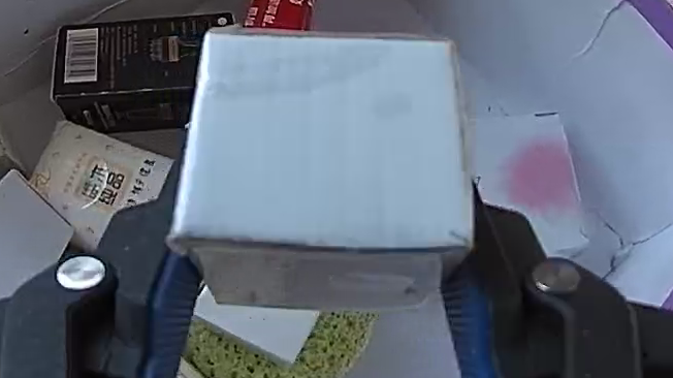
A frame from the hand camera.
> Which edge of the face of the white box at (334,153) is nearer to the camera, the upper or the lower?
lower
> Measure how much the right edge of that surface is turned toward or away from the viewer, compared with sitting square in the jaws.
0°
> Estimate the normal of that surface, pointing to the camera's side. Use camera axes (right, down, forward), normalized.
(0.01, -0.36, -0.93)
